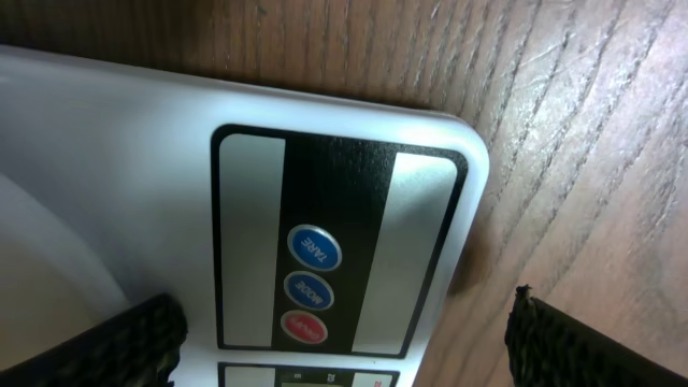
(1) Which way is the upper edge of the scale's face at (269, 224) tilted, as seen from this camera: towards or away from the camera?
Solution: Towards.
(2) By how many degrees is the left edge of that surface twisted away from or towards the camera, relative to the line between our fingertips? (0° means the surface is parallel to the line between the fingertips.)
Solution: Towards by 3 deg.
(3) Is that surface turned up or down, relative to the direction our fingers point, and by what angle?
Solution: Down by 1 deg.
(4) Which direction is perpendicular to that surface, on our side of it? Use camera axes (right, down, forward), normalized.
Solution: (0.05, 0.46, -0.89)
